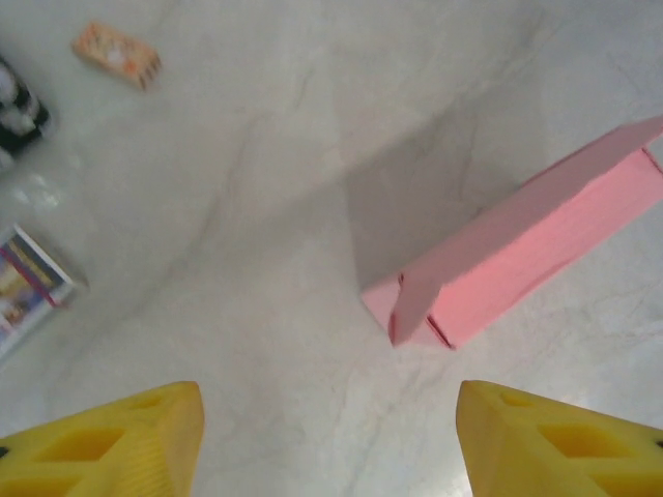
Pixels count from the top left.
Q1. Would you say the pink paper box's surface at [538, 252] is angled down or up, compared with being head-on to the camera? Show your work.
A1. Normal (right, down, forward): [0.06, -0.23, -0.97]
Result: up

